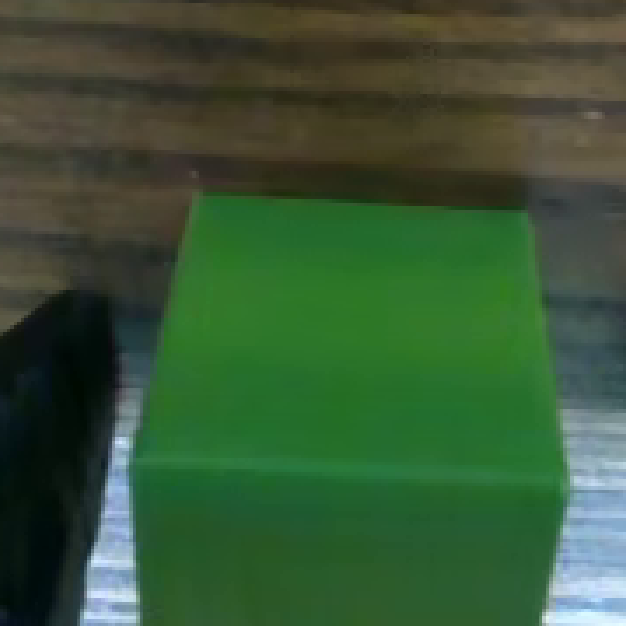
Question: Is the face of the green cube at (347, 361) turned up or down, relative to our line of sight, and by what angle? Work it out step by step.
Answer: Normal (right, down, forward): x=0.04, y=-0.74, z=-0.67
Result: 46 degrees up

